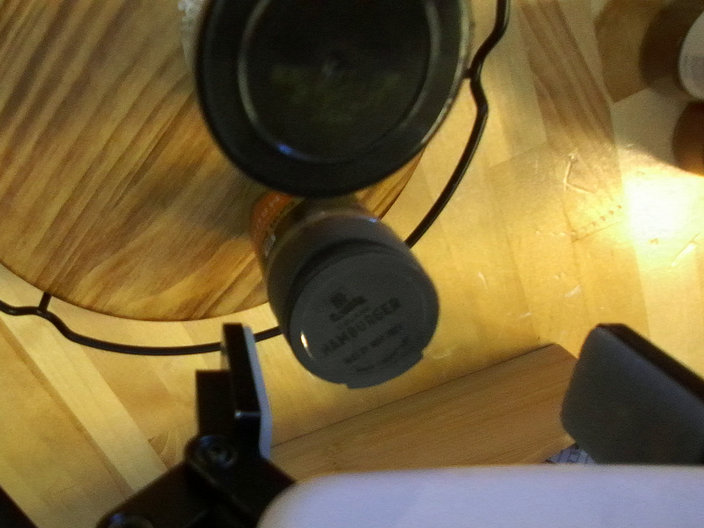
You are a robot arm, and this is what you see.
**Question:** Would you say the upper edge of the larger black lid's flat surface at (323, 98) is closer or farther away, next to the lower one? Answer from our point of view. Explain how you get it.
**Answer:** Normal (right, down, forward): [0.27, 0.40, -0.88]
Result: Closer.

